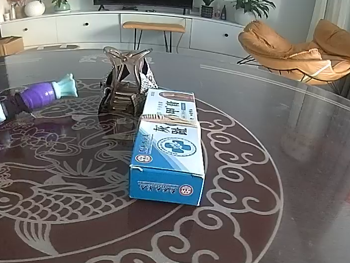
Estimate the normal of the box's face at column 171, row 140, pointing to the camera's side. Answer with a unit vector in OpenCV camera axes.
[0.13, -0.89, -0.43]
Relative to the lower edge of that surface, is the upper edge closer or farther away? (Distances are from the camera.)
Farther away.
